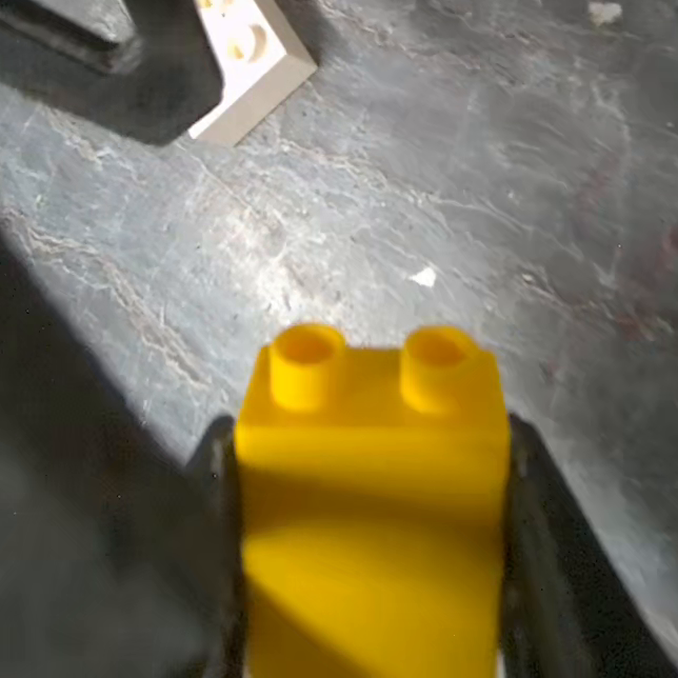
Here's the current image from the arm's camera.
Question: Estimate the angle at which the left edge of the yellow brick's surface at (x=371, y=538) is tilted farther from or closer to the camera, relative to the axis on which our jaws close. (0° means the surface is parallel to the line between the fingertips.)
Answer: Farther by 3°.

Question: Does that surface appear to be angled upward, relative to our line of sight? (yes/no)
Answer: No.

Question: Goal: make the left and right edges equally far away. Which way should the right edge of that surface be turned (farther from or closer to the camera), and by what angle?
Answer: Turn it farther from the camera by 5°.

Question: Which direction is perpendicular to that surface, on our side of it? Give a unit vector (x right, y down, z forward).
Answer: (-0.11, 0.53, -0.84)

